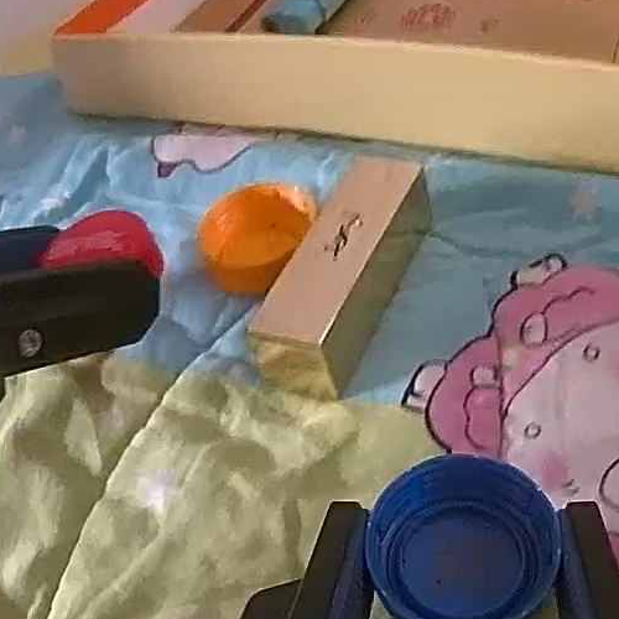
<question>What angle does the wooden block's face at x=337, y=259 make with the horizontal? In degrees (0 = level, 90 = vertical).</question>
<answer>2 degrees</answer>
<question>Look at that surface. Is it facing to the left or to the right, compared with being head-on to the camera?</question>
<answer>left</answer>
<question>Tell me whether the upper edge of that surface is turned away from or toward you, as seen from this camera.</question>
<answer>away</answer>
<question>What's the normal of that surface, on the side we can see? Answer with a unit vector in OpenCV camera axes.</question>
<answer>(-0.25, -0.67, -0.70)</answer>
